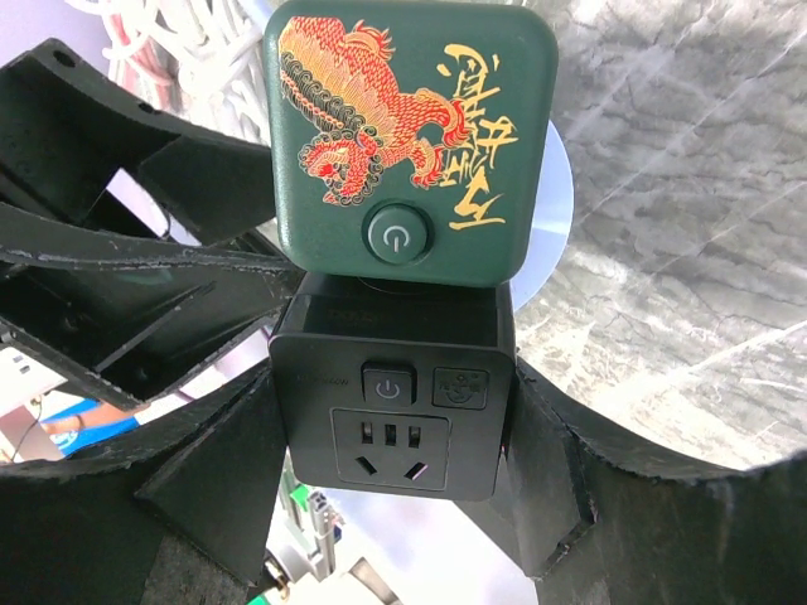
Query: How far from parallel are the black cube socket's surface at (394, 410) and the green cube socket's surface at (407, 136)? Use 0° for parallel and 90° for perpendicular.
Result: 4°
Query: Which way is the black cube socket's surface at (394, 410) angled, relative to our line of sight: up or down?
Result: Down
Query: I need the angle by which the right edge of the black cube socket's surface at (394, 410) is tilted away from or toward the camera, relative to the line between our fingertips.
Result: 5° toward the camera
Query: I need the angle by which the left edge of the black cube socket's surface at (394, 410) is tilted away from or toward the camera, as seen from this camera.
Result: 9° away from the camera
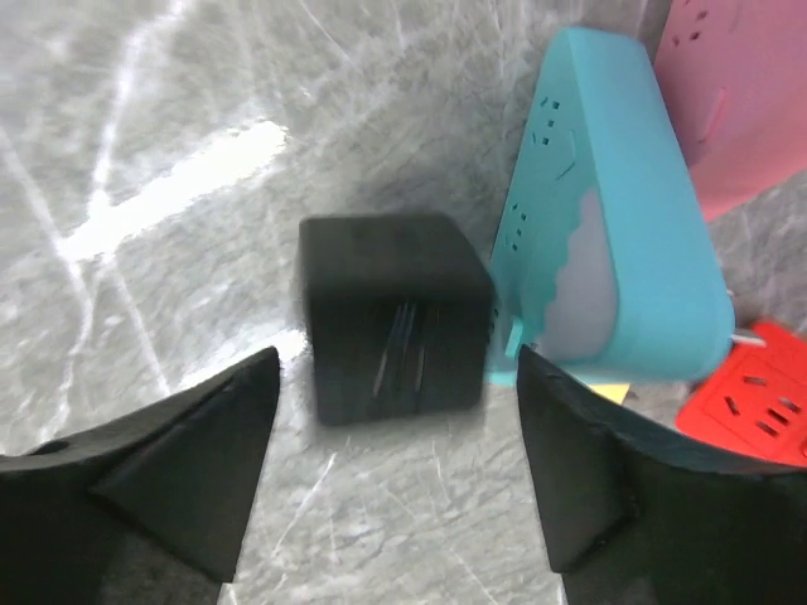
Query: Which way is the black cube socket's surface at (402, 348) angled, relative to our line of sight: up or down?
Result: Down
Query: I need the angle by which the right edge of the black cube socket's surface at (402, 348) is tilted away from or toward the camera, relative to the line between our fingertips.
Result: 7° away from the camera
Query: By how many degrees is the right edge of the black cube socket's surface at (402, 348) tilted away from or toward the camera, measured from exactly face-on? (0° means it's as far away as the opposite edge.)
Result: 6° away from the camera
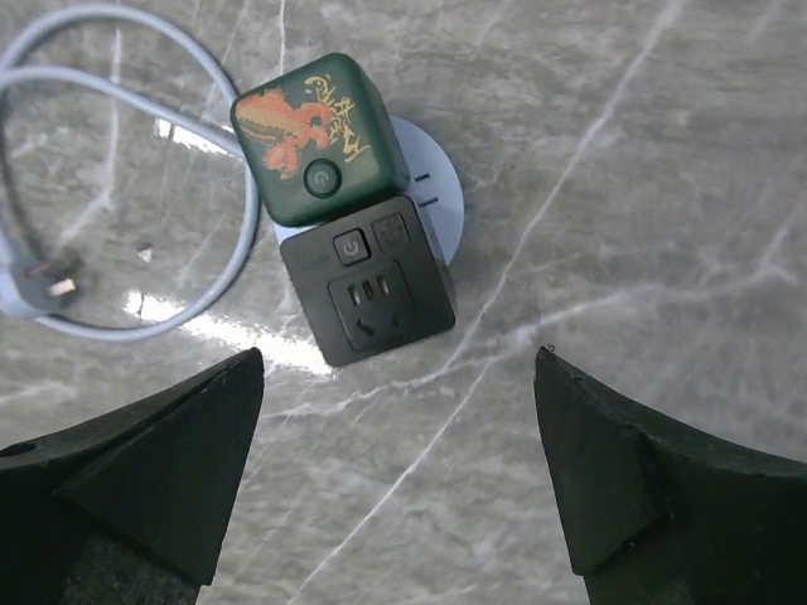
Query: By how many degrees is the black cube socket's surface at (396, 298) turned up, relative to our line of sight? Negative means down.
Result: -11
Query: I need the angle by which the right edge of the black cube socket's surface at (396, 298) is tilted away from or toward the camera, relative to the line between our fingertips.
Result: 5° toward the camera
